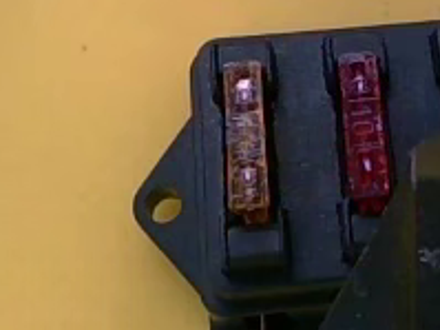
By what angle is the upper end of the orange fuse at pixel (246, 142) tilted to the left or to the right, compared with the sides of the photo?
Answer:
4 degrees to the left
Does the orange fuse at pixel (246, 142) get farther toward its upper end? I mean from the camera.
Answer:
Yep
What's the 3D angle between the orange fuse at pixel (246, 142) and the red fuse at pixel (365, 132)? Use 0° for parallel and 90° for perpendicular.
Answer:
7 degrees
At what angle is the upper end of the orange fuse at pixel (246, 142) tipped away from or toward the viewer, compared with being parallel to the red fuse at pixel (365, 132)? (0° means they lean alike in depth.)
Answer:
7 degrees away from the viewer
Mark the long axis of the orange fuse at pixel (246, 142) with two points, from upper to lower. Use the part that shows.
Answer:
(241, 61) and (251, 224)
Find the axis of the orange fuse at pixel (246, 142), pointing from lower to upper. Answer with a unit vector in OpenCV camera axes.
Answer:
x=-0.05, y=-0.90, z=0.43
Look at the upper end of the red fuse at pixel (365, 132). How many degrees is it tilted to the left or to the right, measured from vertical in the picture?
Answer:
6 degrees to the left
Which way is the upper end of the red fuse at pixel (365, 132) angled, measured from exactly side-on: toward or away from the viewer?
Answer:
Away from the viewer
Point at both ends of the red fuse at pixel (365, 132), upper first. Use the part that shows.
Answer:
(357, 52) and (373, 214)
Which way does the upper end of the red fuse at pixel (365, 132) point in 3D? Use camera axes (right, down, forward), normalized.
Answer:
x=-0.04, y=-0.95, z=0.31
